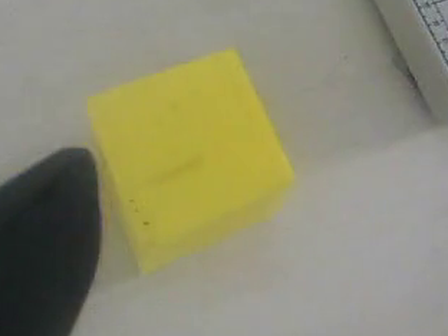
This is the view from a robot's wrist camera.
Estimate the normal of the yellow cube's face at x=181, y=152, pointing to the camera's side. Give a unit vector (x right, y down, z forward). [0.06, -0.27, -0.96]
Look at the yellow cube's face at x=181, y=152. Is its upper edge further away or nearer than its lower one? Further away.
